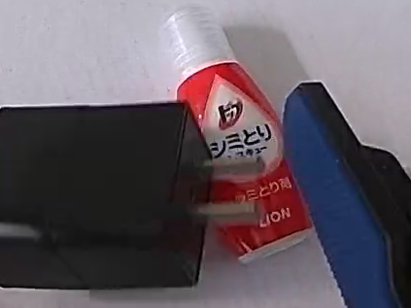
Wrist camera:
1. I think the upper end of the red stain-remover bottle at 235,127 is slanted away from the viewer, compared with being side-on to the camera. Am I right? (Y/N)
Y
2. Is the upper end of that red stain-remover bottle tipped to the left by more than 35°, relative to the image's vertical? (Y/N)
N
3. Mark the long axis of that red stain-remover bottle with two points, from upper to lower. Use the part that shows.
180,8 and 287,246
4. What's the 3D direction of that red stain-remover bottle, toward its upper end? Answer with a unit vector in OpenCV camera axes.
(-0.37, -0.88, 0.31)
